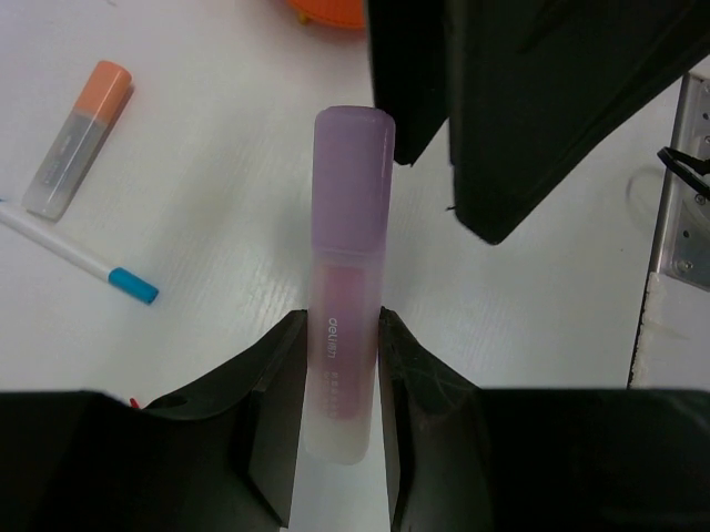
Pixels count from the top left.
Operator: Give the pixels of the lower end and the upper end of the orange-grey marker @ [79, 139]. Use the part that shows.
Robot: [37, 214] and [120, 66]
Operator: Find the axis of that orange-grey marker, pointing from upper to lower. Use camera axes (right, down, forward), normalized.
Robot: x=-0.39, y=0.91, z=-0.14
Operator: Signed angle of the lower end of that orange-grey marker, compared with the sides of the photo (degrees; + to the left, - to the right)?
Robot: 29
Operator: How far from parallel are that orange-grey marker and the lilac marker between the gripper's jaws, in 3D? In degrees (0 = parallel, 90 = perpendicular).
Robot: 32 degrees
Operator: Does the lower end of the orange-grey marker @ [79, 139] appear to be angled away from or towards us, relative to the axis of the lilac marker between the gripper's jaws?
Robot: towards
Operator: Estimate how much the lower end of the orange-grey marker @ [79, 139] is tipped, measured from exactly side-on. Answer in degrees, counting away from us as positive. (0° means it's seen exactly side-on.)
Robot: -8
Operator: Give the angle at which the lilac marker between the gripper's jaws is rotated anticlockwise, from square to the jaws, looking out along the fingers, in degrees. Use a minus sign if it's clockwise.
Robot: -4
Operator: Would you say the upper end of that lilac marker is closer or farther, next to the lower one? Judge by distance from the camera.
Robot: closer
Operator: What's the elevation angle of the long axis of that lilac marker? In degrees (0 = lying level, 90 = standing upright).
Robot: 27 degrees
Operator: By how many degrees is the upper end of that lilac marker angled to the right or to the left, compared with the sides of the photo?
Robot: 2 degrees right
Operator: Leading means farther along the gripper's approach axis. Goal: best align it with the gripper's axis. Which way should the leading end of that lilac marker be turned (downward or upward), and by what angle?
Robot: turn it 56 degrees down
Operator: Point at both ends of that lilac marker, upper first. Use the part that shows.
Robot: [353, 106] and [339, 462]
